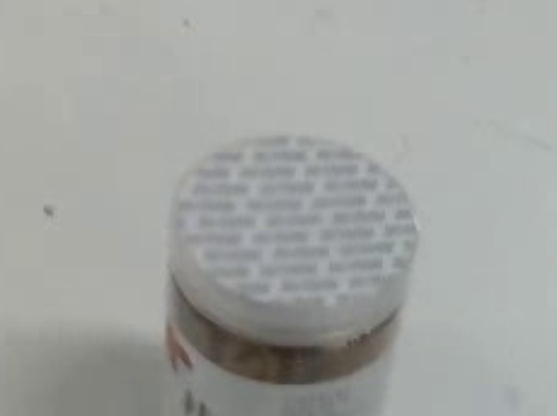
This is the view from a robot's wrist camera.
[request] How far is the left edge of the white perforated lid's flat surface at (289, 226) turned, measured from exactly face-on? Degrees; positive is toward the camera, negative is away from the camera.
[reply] 7
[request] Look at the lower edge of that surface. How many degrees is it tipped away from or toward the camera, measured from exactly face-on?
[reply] toward by 42 degrees
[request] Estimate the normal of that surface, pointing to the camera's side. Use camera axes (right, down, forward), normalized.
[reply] (0.08, -0.67, -0.74)
